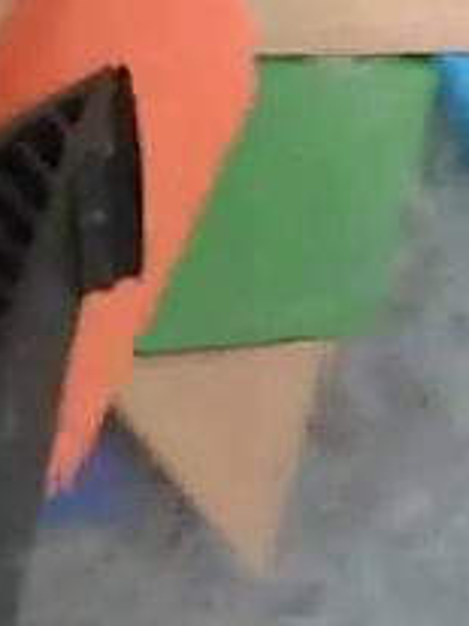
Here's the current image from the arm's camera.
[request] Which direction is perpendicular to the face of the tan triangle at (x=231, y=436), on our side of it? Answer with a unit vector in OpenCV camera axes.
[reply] x=0.53, y=0.50, z=-0.69
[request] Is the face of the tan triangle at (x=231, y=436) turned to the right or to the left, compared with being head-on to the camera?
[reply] right
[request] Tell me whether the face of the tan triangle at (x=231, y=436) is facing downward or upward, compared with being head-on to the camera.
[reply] down
